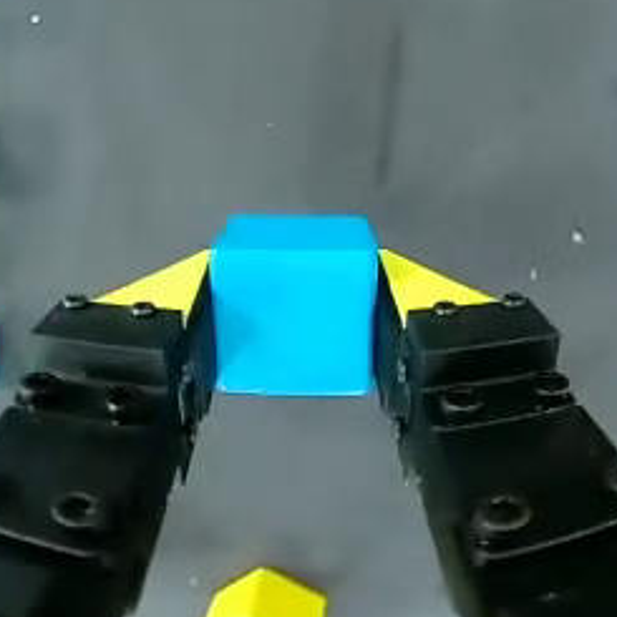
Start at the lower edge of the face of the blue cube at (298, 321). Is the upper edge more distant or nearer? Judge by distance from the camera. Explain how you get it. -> Normal (right, down, forward): [-0.01, 0.35, -0.94]
Result: Nearer
